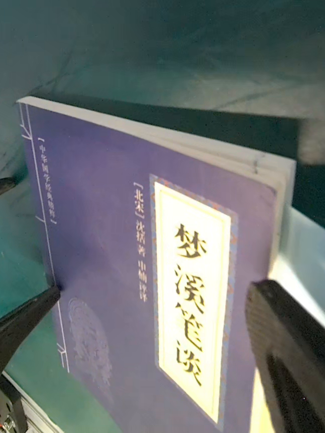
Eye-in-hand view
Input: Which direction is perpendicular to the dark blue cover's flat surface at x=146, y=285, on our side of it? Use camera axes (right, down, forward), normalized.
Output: x=-0.55, y=0.48, z=-0.68
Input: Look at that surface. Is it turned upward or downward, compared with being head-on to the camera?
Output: down
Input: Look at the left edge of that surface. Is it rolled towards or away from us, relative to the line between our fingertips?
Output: away
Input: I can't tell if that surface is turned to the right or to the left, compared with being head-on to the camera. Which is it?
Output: left
